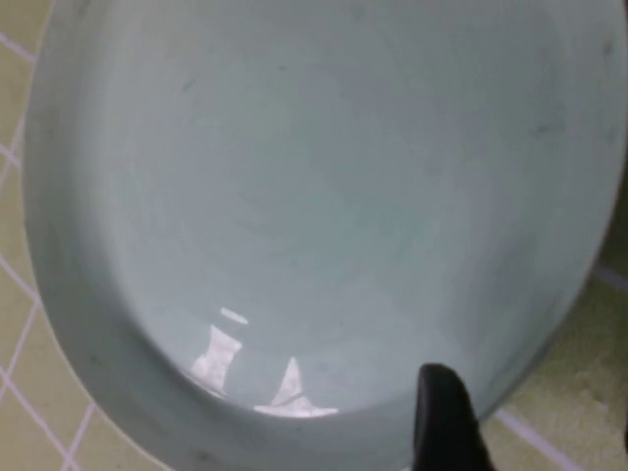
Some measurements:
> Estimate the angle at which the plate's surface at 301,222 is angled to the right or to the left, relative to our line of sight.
32° left.
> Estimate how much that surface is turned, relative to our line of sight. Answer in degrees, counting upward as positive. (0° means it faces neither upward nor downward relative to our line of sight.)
2
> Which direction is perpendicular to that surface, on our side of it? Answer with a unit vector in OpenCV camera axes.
[-0.52, -0.01, -0.85]
